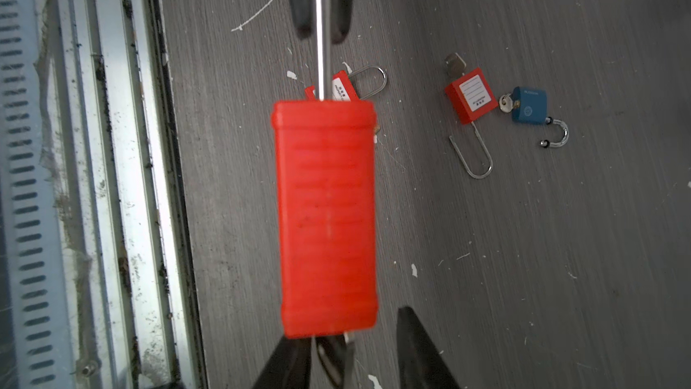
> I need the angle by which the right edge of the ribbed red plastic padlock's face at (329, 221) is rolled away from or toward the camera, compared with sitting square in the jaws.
Away from the camera by 7°
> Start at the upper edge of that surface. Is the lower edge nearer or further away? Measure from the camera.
Further away
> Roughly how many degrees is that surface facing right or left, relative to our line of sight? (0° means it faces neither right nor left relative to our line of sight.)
Right by 2°
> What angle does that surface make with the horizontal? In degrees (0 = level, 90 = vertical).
12°
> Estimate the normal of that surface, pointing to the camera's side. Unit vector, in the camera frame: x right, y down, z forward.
x=0.08, y=0.20, z=-0.98
